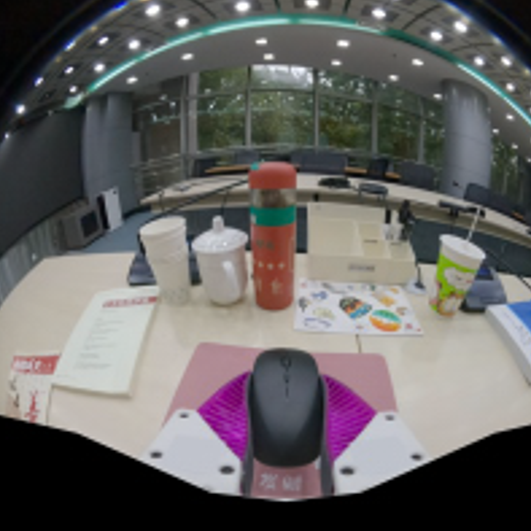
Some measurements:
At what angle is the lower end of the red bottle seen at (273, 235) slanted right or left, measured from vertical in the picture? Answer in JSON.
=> {"direction": "left", "degrees": 1}
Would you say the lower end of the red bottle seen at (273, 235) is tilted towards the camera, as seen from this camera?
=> Nope.
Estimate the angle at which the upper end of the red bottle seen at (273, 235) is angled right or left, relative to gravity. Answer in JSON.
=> {"direction": "right", "degrees": 2}
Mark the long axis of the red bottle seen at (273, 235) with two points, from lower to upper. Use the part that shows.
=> (272, 308) and (274, 162)
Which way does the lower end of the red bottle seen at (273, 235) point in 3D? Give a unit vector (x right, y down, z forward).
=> [0.00, 0.91, 0.41]
